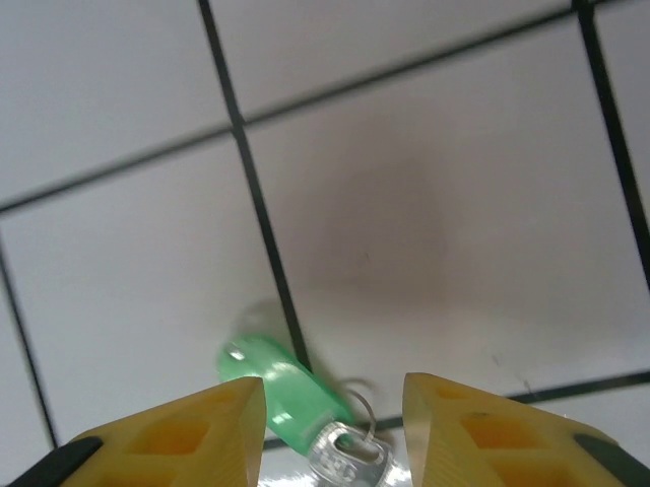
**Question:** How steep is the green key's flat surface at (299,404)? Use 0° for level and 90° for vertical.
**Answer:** 4°

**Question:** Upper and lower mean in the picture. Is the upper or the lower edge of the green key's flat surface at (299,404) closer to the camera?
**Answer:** upper

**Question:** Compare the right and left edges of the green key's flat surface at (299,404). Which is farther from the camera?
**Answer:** left

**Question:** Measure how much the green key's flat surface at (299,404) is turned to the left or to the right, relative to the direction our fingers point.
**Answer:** left by 7°

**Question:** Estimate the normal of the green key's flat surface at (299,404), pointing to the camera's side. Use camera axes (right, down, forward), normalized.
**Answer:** (-0.13, 0.08, -0.99)

